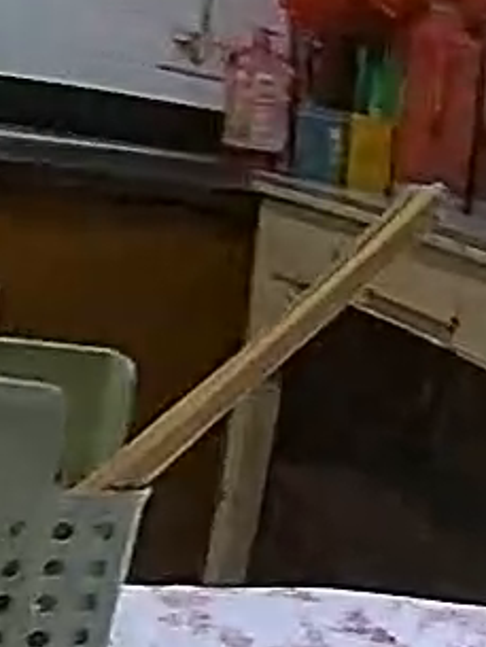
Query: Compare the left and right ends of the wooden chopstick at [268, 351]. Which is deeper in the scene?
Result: the left end
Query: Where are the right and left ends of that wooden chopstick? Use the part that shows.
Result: [440, 191] and [88, 508]
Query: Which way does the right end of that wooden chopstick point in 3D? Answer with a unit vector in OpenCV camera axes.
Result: (0.74, -0.65, -0.16)
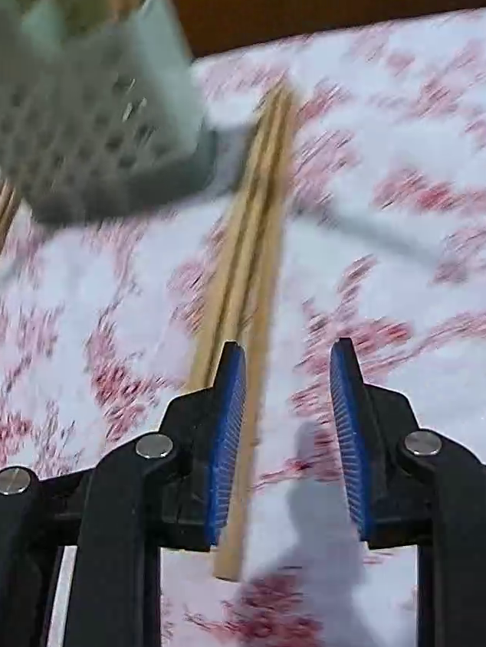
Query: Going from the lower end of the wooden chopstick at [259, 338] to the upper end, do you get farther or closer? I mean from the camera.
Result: farther
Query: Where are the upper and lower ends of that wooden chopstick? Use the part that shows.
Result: [291, 93] and [230, 581]
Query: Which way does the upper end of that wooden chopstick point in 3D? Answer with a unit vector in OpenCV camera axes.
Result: (0.13, -0.87, 0.48)
